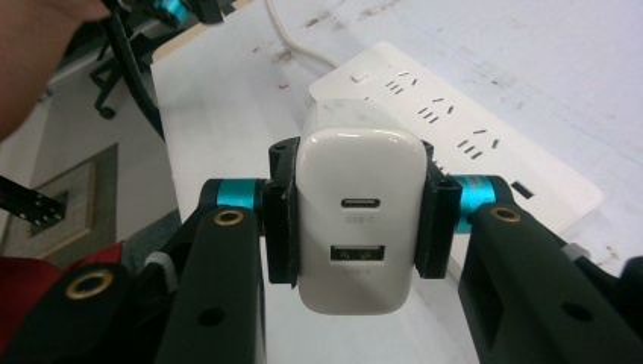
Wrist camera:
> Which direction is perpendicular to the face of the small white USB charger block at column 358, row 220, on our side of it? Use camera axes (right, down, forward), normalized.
x=-0.02, y=0.30, z=-0.95
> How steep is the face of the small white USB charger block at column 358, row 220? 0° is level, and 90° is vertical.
52 degrees
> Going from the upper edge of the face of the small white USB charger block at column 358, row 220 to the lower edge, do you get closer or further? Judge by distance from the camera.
further
